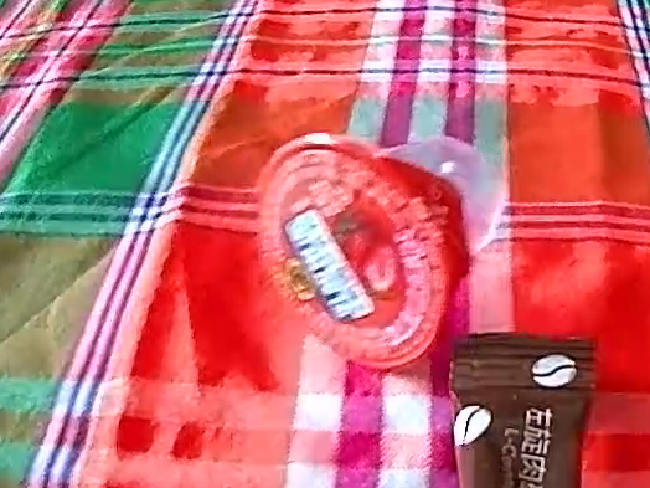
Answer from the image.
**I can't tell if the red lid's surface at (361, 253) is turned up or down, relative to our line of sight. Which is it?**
Down.

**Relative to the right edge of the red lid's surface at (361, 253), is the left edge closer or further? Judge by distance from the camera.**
Further.

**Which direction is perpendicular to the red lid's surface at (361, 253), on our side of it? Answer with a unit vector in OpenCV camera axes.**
x=-0.60, y=0.40, z=-0.69

